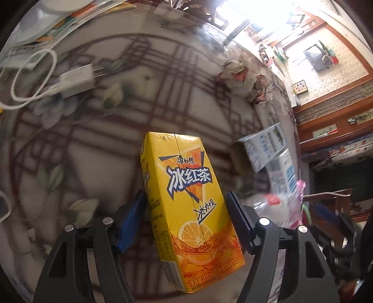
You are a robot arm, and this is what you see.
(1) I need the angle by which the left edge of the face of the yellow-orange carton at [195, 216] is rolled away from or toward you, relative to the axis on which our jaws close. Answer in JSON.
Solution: {"direction": "toward", "degrees": 24}
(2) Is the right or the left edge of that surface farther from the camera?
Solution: right
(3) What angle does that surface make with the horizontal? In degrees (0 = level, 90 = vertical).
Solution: 17°
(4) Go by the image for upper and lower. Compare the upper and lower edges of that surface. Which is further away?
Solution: upper
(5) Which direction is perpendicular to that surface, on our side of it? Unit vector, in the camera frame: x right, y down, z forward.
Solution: x=0.42, y=-0.52, z=-0.74
